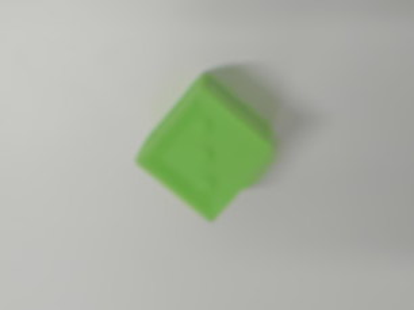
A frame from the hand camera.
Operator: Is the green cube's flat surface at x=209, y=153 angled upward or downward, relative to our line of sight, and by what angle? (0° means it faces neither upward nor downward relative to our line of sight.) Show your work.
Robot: Normal (right, down, forward): (-0.06, 0.24, -0.97)
Result: 14° downward
